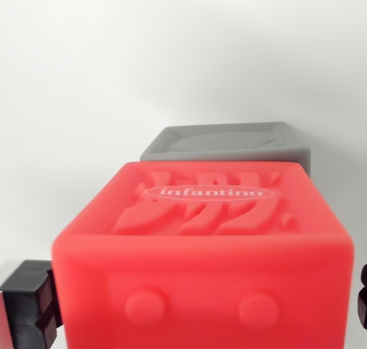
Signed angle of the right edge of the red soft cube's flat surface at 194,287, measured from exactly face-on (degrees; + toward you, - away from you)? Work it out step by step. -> Normal (right, down, forward): x=-0.08, y=0.26, z=-0.96
Result: 3
